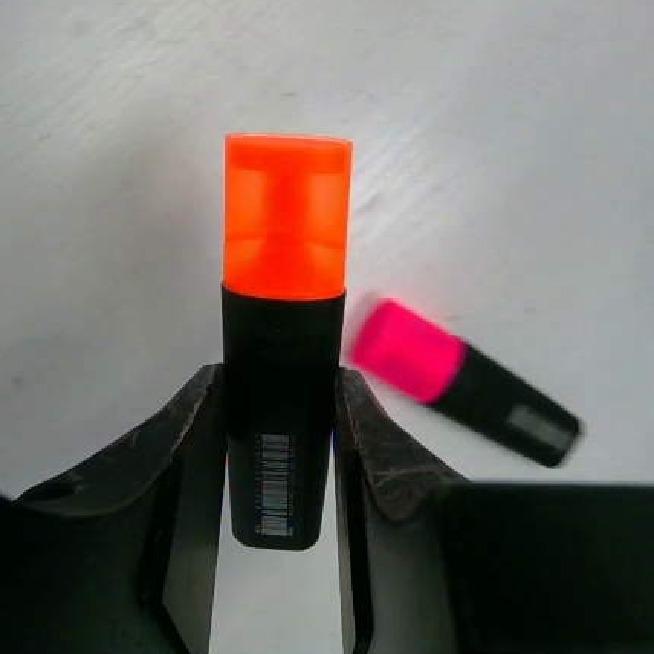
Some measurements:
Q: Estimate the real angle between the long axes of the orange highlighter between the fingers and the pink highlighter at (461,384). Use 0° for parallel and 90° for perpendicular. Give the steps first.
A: Ends: lower (272,548); upper (295,136)
Axis, upper to lower (right, down, forward): x=-0.08, y=0.92, z=0.38
Other ends: right (570,449); left (362,325)
Other axis, left to right: x=0.78, y=0.45, z=0.43
Result: 59 deg.
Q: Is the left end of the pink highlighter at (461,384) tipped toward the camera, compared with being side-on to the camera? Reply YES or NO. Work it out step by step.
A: Ends: left (362,325); right (570,449)
Axis, right to left (right, down, forward): x=-0.78, y=-0.45, z=-0.43
Result: YES
